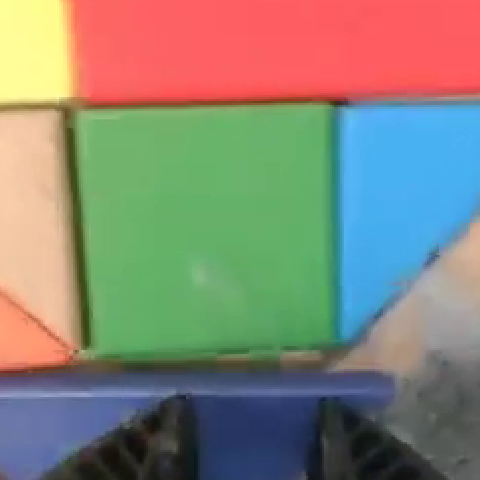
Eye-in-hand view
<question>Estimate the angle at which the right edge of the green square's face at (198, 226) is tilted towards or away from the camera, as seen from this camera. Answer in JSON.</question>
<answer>{"direction": "away", "degrees": 2}</answer>
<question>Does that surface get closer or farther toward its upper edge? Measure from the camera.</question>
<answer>Closer.</answer>
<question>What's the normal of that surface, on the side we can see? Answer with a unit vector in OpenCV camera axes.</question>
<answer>(0.08, 0.20, -0.98)</answer>
